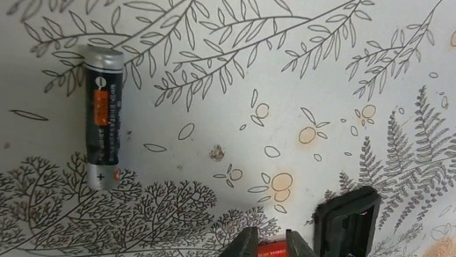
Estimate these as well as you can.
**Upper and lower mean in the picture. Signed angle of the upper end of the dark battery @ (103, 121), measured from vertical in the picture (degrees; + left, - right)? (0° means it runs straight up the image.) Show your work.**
Ends: upper (103, 47); lower (103, 189)
Result: 0

